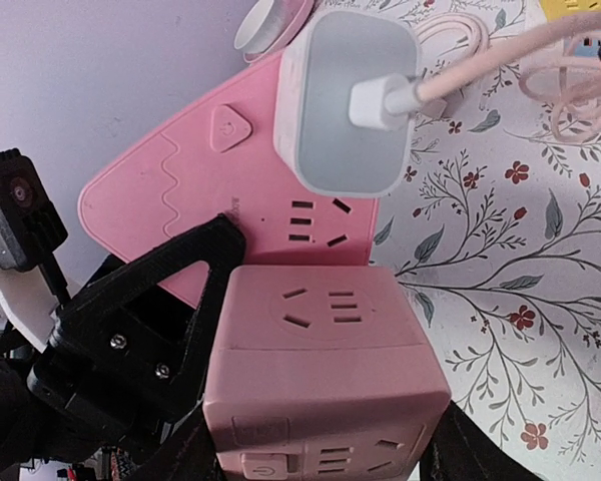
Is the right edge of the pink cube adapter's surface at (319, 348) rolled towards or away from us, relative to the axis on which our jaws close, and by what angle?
Away by 6°.
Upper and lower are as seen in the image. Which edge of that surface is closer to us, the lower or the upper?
Lower.
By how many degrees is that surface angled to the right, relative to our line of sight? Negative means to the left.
6
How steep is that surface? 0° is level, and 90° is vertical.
63°.
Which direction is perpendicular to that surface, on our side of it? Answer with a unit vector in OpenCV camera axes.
[0.05, -0.88, -0.47]
